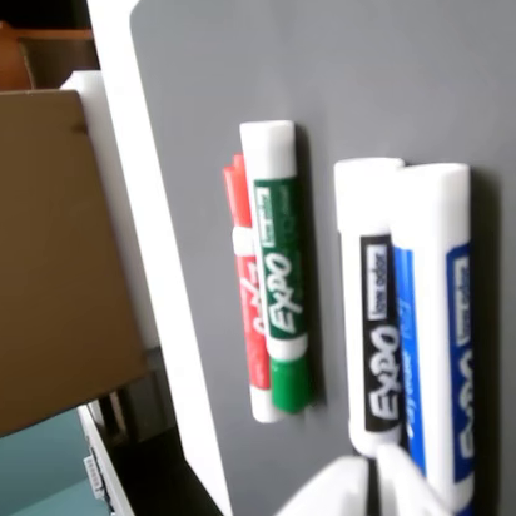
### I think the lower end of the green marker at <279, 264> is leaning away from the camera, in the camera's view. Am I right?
Yes.

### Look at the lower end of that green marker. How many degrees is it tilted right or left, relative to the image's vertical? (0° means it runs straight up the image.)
6 deg right.

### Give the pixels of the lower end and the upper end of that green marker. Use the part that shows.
<294, 411> and <264, 121>

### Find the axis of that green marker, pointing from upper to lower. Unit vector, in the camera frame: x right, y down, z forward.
[0.11, 0.93, 0.34]

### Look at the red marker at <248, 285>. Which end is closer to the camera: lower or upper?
Upper.

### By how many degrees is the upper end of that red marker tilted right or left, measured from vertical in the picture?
7 deg left.

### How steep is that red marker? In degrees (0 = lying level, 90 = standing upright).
0 deg.

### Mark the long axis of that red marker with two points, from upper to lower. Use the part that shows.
<232, 154> and <265, 423>

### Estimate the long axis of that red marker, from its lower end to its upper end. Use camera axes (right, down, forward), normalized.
[-0.11, -0.94, -0.31]

